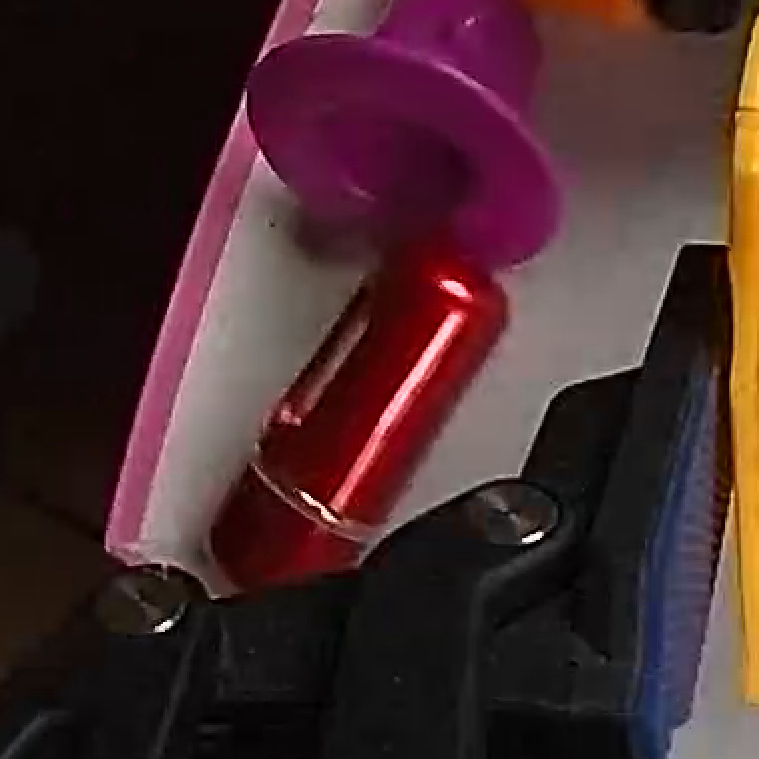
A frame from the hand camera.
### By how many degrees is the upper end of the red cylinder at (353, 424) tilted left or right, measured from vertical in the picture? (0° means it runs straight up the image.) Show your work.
Ends: upper (469, 256); lower (242, 591)
Result: 34 degrees right

